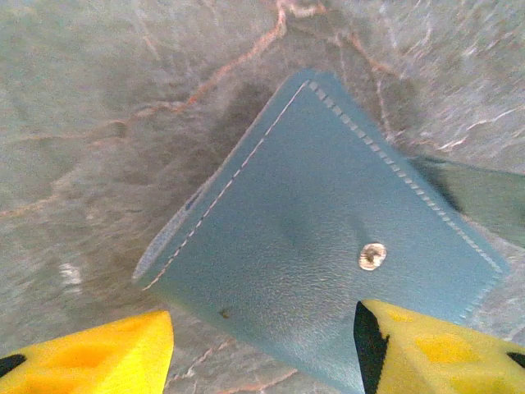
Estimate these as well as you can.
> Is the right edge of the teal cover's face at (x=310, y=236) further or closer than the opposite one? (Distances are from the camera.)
further
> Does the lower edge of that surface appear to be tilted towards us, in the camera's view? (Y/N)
N
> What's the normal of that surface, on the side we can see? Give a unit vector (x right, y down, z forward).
(0.27, 0.29, -0.92)
